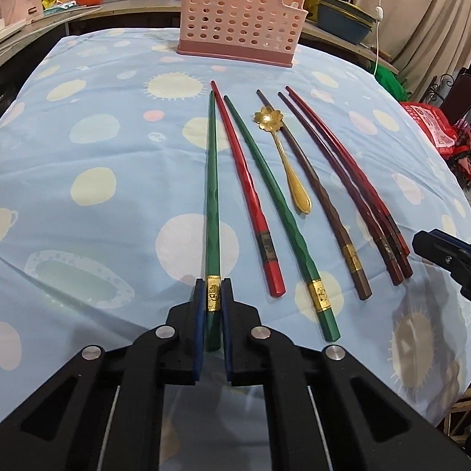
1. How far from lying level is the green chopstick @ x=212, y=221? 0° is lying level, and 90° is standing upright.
1 degree.
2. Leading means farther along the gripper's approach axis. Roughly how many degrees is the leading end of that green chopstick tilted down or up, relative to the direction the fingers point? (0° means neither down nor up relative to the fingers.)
Up by 43 degrees.
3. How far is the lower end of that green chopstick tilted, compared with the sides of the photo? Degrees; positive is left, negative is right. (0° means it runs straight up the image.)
0
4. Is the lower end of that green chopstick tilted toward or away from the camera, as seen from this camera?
Toward.
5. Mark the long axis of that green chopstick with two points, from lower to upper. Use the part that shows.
x=213, y=351 and x=211, y=90
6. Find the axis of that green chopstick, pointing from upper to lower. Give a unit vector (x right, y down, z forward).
(0.05, 0.88, -0.48)
